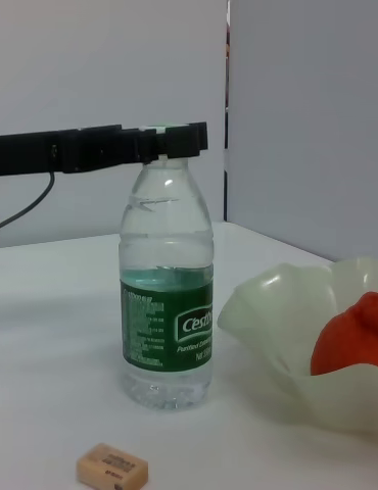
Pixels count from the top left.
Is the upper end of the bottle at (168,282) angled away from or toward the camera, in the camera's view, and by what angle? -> 13 deg toward
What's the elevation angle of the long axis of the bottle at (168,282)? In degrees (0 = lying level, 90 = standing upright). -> 84 deg
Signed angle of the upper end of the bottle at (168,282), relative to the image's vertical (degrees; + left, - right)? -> 0
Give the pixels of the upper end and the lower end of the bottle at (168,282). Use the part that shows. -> (167,158) and (169,409)
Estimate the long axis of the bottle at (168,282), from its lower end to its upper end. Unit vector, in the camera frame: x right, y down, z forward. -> [0.00, -0.99, -0.16]
